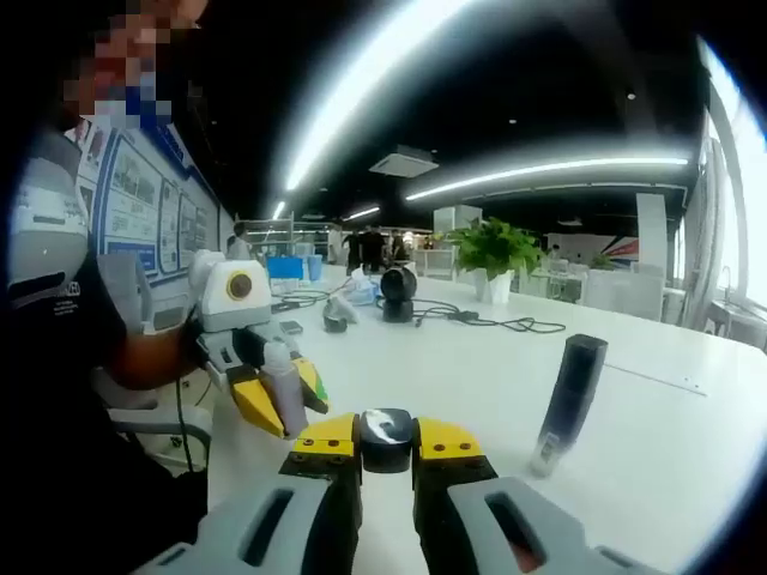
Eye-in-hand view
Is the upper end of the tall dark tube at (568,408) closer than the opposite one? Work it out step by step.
Ends: upper (589,335); lower (537,476)
Axis, lower to upper (right, down, forward): [0.02, -0.99, -0.15]
Result: yes
